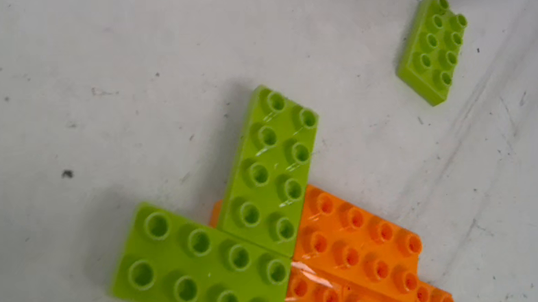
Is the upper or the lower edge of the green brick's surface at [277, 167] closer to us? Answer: the lower edge
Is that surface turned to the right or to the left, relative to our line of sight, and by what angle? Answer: 30° to the right
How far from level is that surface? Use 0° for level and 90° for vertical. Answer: 1°
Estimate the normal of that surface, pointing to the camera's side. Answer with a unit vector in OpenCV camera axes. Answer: [0.47, -0.29, -0.83]
